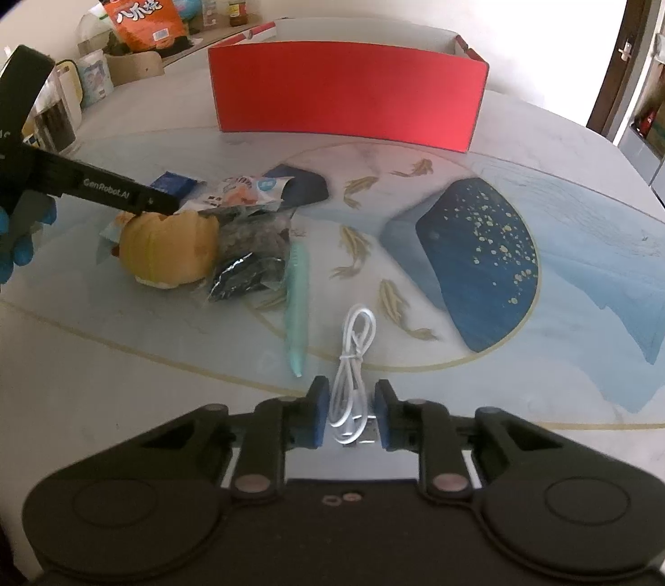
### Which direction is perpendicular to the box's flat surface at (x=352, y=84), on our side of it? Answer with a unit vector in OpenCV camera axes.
[-0.17, 0.82, -0.55]

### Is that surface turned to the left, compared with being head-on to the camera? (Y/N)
Y

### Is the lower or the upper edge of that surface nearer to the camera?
Upper.

